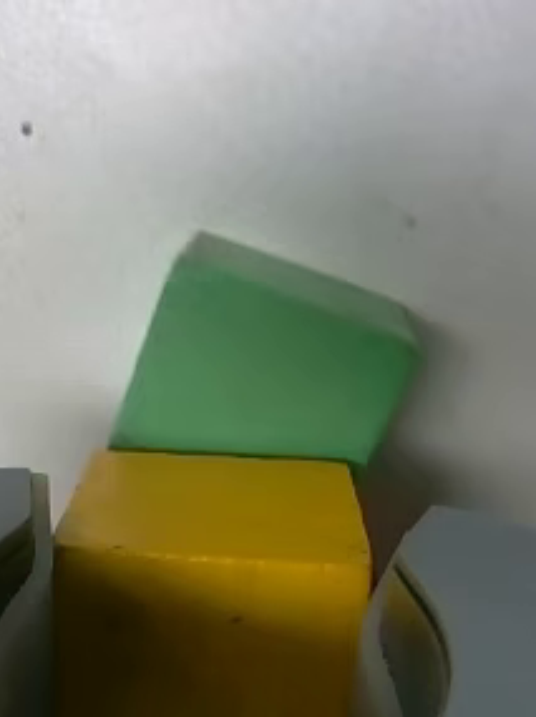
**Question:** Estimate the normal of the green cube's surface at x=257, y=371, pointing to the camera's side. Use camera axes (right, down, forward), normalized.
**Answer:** x=0.10, y=0.02, z=-0.99

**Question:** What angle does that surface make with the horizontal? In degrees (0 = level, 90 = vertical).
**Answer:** 13 deg

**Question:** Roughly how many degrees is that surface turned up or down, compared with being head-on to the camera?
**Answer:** 2 deg down

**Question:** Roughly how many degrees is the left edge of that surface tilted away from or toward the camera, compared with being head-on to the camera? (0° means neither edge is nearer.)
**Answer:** 5 deg toward the camera

